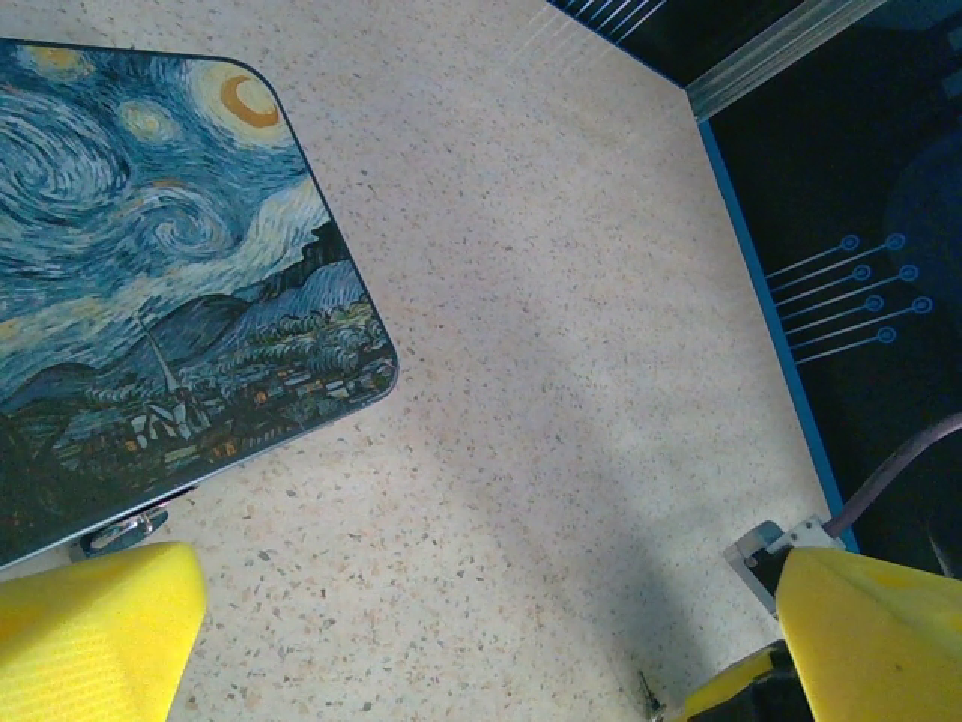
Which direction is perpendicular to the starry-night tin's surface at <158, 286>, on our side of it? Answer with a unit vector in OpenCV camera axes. x=0.64, y=-0.31, z=-0.70
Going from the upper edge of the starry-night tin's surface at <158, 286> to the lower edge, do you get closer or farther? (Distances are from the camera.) Closer.
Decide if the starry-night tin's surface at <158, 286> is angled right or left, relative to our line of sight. Right.
